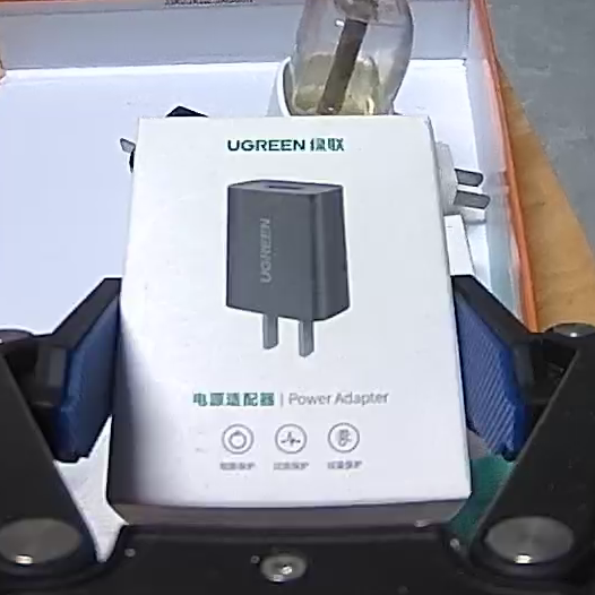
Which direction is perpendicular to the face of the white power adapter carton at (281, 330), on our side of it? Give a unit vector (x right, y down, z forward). x=0.01, y=-0.43, z=-0.90
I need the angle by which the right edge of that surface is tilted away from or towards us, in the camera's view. towards us by 1 degree
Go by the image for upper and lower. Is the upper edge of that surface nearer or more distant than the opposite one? more distant
